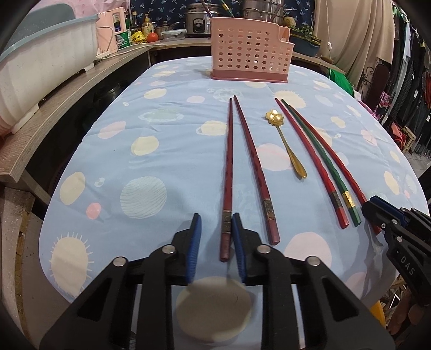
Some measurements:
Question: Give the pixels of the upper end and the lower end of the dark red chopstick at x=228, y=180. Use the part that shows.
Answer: x=231, y=98 and x=223, y=262

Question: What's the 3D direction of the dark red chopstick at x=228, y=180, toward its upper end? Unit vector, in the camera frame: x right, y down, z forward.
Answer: [0.08, -0.78, 0.62]

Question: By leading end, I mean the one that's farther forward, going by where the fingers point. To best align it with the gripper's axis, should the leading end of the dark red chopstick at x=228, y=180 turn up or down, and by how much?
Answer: Turn it 36° down.

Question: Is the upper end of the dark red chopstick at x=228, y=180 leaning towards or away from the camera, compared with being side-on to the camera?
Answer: Away.

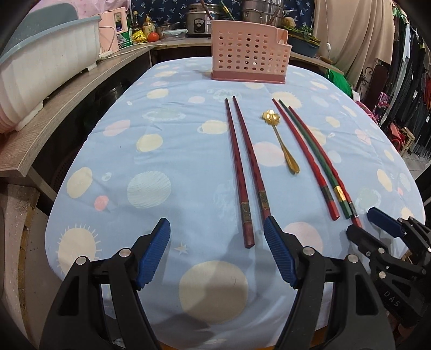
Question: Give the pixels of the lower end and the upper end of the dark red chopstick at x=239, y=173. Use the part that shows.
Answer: x=250, y=248 and x=225, y=98

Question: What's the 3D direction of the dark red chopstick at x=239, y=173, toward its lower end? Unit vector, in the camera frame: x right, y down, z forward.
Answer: [0.04, 0.79, -0.61]

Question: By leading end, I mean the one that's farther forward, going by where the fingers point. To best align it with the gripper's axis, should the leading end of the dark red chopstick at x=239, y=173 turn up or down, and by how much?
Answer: Turn it 37° down.

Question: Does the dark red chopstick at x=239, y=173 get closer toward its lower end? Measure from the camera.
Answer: Yes.

